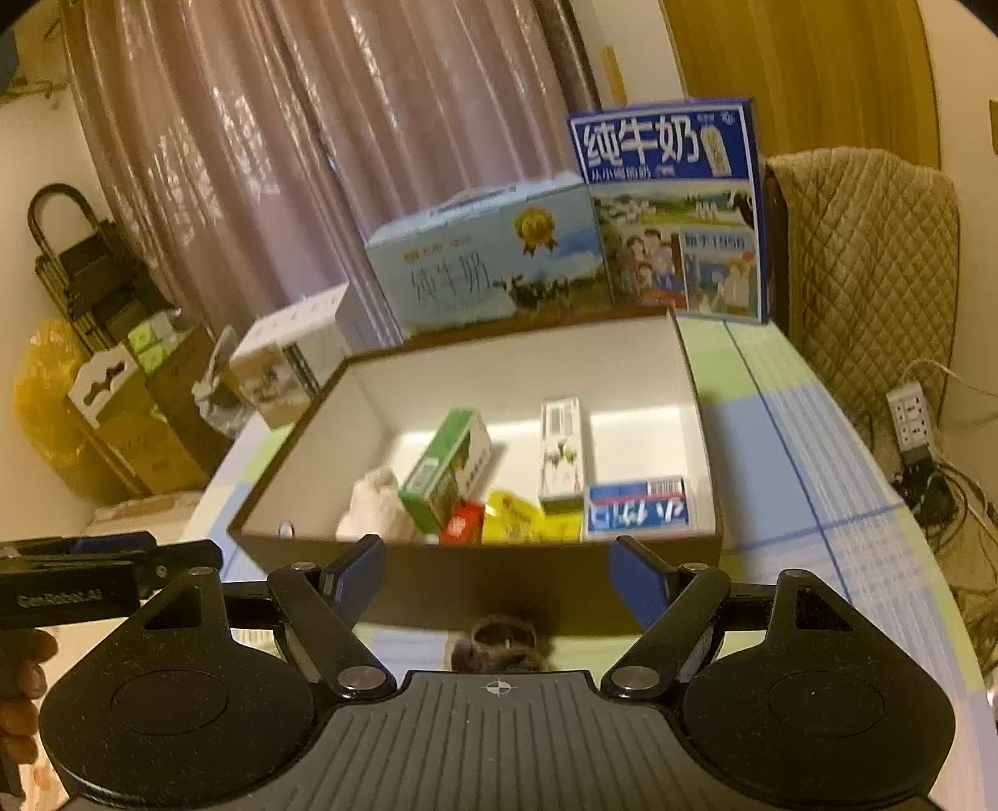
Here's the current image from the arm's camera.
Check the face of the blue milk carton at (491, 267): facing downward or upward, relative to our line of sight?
Down.
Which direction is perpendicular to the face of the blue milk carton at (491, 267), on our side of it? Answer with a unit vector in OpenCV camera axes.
(0.03, 0.58, -0.81)
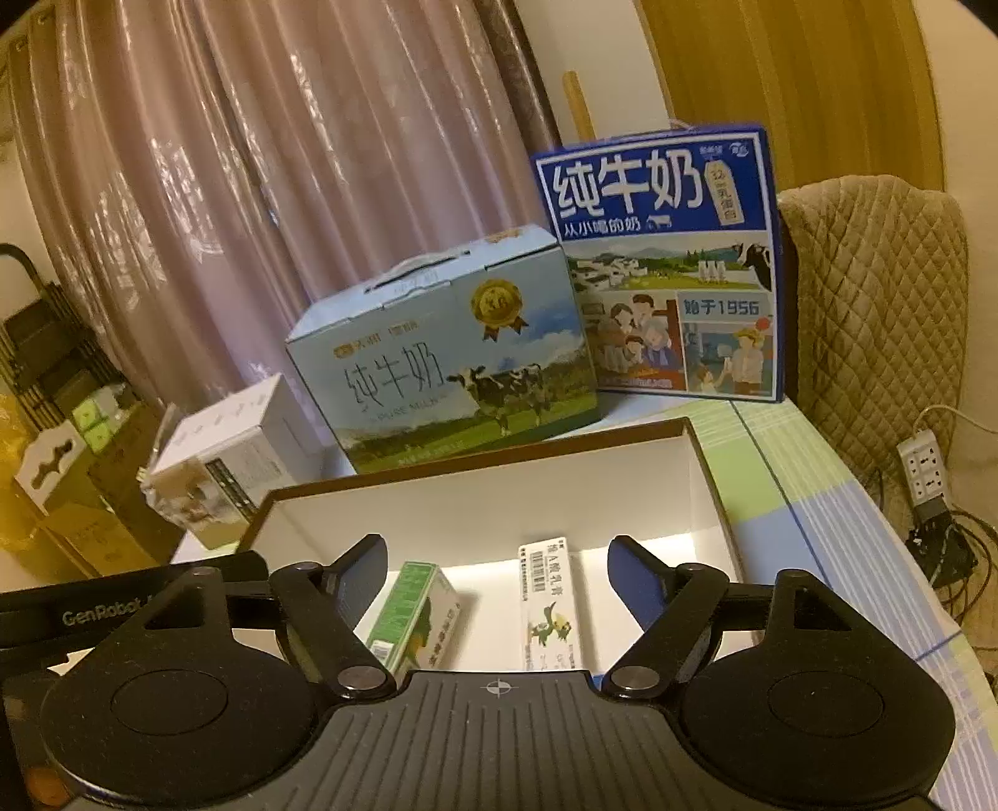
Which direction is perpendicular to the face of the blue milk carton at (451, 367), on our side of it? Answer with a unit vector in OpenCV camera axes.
(0.13, 0.50, -0.86)
